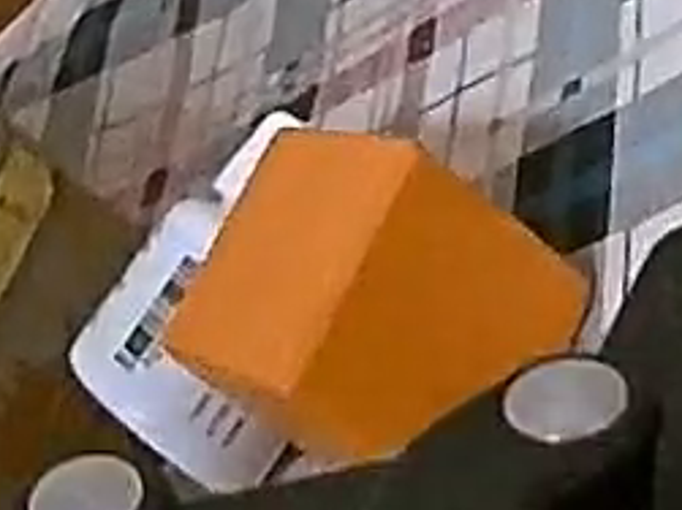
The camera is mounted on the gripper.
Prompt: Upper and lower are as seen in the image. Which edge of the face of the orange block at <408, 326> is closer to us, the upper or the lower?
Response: upper

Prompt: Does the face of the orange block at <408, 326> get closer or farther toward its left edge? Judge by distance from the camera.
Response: closer

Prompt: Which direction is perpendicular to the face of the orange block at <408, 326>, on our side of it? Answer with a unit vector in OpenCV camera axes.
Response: x=0.47, y=0.12, z=-0.88

